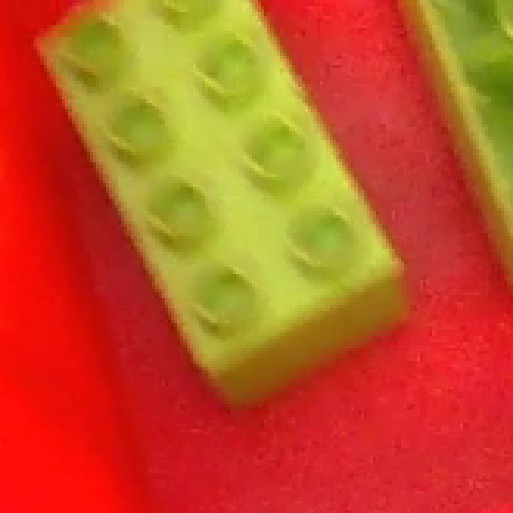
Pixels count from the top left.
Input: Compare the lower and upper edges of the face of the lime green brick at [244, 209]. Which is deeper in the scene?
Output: The upper edge.
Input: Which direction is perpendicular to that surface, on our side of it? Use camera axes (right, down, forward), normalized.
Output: (-0.19, -0.39, -0.90)
